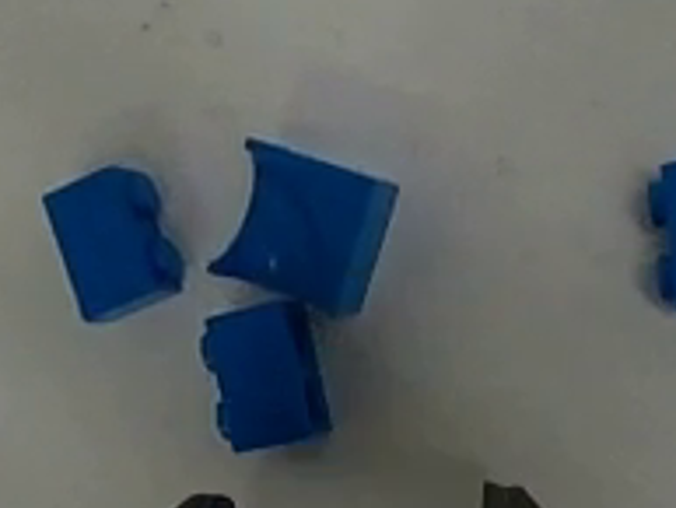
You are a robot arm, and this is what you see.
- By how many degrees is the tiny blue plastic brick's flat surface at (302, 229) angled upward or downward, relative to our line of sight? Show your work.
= Normal (right, down, forward): [-0.32, 0.02, -0.95]
Result: 0°
